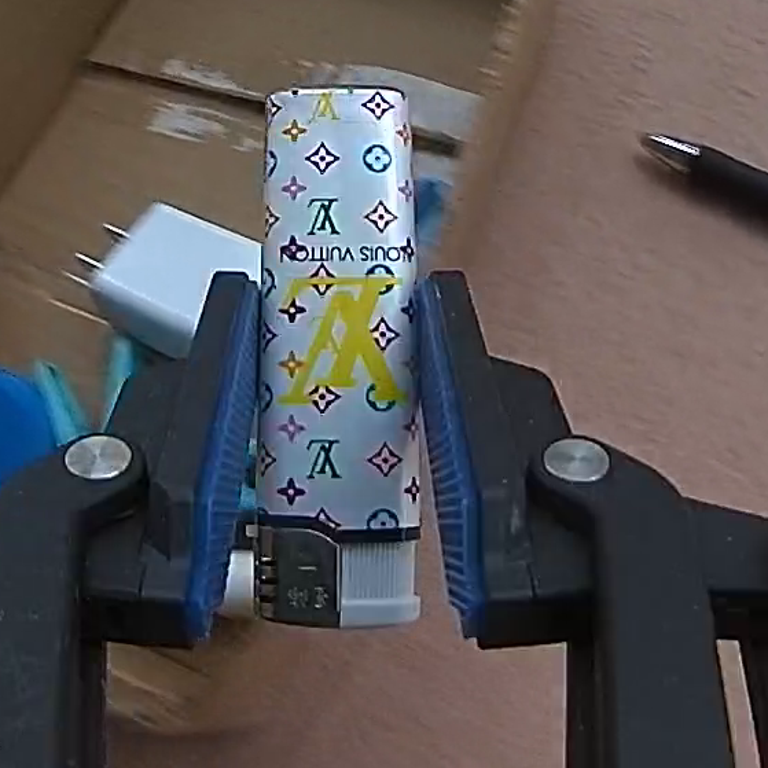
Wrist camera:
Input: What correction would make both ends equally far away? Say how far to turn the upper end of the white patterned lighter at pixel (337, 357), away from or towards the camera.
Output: turn it 6° towards the camera
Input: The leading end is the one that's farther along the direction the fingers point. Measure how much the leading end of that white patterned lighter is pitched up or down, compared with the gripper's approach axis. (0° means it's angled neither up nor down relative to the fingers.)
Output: 51° up
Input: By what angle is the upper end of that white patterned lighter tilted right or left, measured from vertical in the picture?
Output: 2° right
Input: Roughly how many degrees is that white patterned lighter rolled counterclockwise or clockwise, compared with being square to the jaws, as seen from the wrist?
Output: 3° clockwise
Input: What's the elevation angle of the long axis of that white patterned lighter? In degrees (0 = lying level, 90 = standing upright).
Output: 14°
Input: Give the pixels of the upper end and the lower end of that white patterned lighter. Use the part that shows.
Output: (347, 86) and (326, 625)
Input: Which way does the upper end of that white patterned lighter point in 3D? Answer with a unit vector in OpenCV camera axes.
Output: (0.02, -1.00, 0.07)
